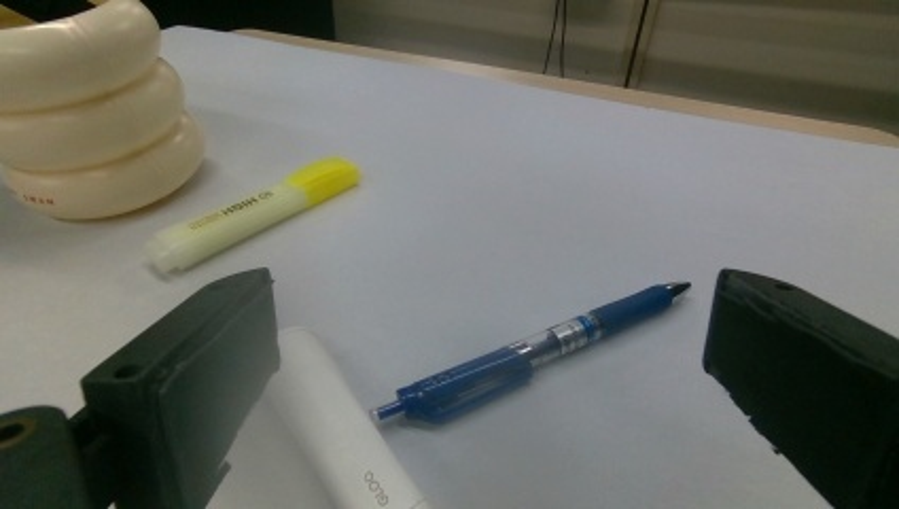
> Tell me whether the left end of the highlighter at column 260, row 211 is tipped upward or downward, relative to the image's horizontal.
Down.
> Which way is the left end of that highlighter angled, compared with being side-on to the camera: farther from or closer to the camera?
Closer.
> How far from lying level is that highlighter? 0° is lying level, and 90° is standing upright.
1°.
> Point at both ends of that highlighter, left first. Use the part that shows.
column 152, row 262 and column 356, row 165
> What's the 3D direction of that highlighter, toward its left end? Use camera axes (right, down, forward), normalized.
[-0.64, 0.47, -0.61]
